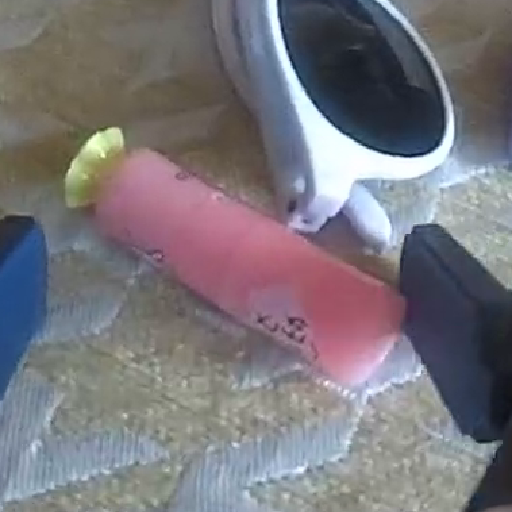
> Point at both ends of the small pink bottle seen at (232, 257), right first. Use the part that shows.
(388, 353) and (77, 156)
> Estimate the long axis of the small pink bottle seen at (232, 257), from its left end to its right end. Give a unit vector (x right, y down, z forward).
x=0.81, y=0.51, z=-0.30
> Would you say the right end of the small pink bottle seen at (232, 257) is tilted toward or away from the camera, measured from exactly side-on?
toward
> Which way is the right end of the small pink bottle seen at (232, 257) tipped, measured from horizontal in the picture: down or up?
down
